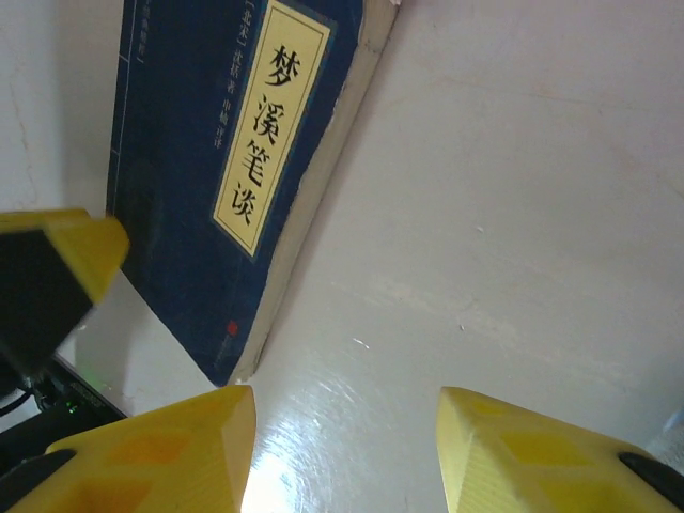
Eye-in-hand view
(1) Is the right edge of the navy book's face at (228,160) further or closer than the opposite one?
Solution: closer
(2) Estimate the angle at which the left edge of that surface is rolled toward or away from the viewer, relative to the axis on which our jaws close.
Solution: 34° away
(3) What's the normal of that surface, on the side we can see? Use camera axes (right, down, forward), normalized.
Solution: [-0.57, 0.24, -0.79]
